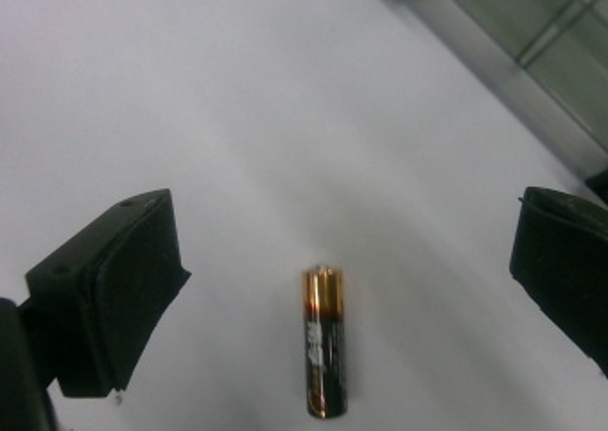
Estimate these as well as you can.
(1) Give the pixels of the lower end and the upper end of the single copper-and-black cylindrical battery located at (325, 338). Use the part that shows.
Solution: (327, 417) and (322, 266)
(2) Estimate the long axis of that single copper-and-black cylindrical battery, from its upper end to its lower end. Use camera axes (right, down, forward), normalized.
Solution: (0.03, 1.00, -0.07)
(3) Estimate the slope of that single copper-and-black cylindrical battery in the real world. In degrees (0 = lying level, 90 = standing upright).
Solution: 1°
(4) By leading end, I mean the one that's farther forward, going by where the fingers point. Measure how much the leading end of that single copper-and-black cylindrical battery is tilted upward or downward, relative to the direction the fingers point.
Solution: 68° up
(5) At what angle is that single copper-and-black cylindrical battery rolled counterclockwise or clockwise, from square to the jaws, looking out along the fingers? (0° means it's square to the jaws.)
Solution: 2° CCW
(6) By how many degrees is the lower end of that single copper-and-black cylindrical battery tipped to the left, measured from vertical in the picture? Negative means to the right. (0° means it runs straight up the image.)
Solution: -2
